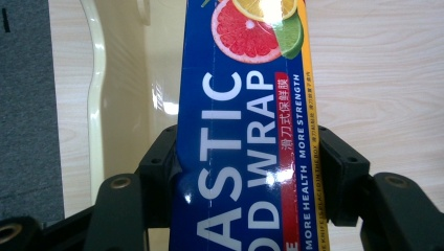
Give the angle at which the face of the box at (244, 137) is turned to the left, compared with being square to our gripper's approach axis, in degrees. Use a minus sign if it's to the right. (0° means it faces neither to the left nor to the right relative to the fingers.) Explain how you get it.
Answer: Normal (right, down, forward): (0.00, -0.26, -0.97)
Fingers: (0.00, -0.30, 0.95)
Result: 0
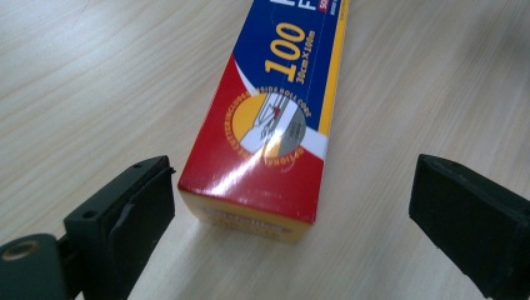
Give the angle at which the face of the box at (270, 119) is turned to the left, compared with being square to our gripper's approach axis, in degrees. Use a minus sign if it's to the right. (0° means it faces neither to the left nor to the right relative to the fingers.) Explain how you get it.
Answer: Normal (right, down, forward): (0.06, -0.40, -0.91)
Fingers: (0.00, -0.30, 0.95)
Result: -5
